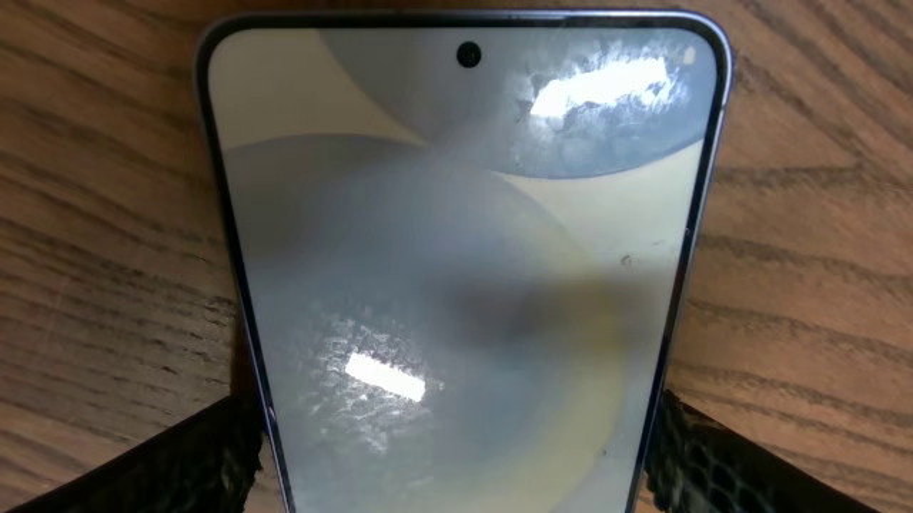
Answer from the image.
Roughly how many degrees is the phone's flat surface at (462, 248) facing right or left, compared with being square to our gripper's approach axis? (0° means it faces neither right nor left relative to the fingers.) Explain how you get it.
Normal (right, down, forward): x=0.01, y=0.39, z=-0.92
Fingers: x=0.01, y=-0.44, z=0.90
Result: Right by 1°
